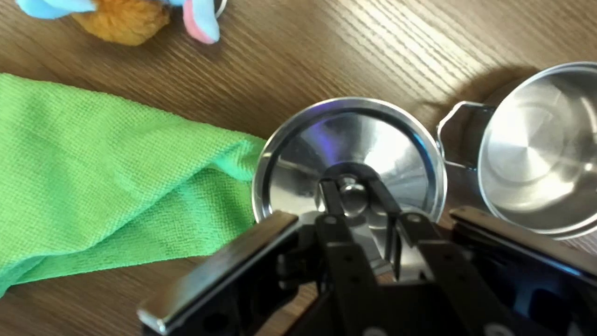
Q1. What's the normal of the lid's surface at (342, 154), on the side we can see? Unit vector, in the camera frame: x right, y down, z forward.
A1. [0.05, 0.24, -0.97]

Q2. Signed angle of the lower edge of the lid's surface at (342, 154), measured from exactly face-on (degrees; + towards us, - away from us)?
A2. -12

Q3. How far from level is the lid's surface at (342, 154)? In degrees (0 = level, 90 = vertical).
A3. 5°.

